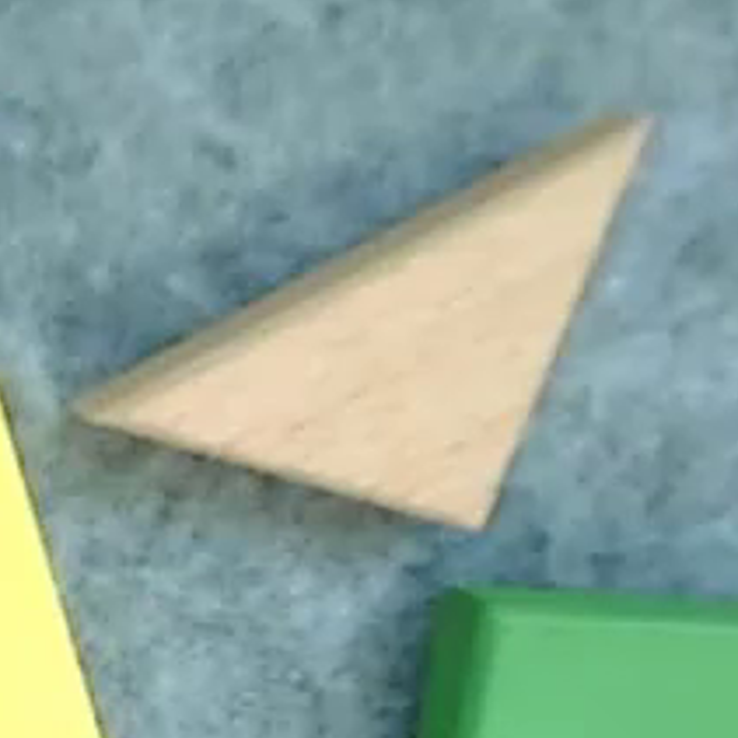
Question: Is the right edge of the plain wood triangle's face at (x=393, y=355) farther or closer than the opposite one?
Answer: farther

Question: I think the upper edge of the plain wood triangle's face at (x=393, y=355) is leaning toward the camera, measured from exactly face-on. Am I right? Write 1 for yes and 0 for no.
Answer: 1

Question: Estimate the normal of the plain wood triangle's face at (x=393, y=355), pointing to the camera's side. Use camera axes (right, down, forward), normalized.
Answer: [0.40, 0.15, -0.91]

